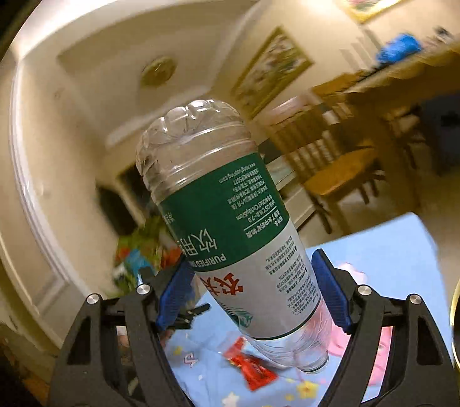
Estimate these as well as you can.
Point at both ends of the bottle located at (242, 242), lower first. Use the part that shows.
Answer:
(320, 368) and (174, 108)
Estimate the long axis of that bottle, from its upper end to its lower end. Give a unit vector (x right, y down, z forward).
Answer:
x=0.46, y=0.88, z=0.12
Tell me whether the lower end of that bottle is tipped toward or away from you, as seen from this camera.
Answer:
Away.
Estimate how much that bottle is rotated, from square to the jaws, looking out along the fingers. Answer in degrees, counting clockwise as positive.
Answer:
-27
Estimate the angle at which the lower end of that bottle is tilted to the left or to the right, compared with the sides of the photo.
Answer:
Right by 29°.
